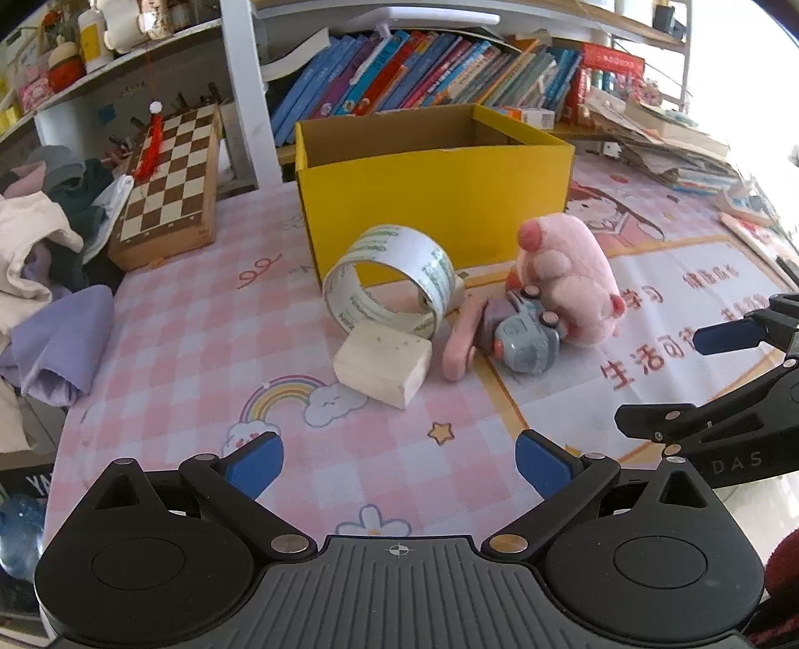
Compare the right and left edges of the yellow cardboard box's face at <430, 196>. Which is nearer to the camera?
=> left
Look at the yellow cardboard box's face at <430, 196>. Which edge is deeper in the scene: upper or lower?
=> lower
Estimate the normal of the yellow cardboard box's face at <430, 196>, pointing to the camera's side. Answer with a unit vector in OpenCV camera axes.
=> (0.25, 0.66, -0.71)
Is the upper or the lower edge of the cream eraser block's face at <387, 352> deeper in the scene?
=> upper
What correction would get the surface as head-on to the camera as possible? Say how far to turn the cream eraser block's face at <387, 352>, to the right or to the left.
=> turn it right by 9°
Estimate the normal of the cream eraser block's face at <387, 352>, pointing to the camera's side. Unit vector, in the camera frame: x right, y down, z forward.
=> (-0.10, -0.62, -0.78)
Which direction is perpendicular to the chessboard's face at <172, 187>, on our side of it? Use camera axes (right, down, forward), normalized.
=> (0.06, -0.37, -0.93)
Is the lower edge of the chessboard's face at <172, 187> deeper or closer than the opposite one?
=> closer
